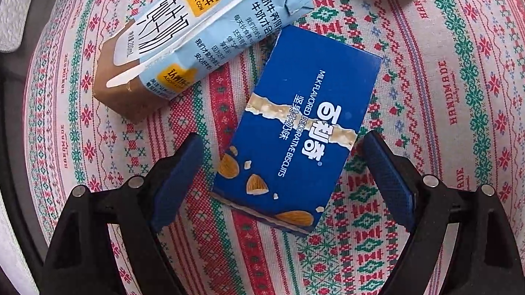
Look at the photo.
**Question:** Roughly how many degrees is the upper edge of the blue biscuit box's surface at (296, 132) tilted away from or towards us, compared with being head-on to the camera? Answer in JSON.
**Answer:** {"direction": "towards", "degrees": 1}

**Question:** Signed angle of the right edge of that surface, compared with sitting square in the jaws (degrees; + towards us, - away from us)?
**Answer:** 6

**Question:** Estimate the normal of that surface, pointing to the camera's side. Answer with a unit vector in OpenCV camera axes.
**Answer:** (-0.18, 0.08, -0.98)

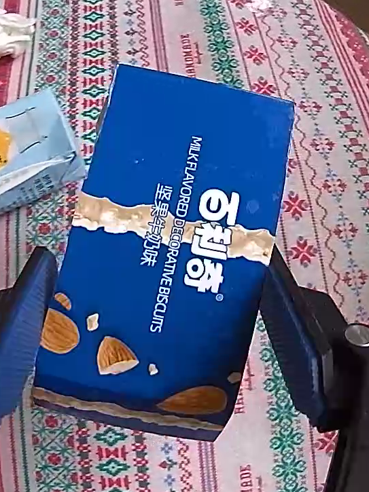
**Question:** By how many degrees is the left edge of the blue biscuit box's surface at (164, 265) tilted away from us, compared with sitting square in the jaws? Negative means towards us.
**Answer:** 1

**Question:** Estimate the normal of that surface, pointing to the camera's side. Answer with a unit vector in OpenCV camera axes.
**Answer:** (0.06, -0.09, -0.99)

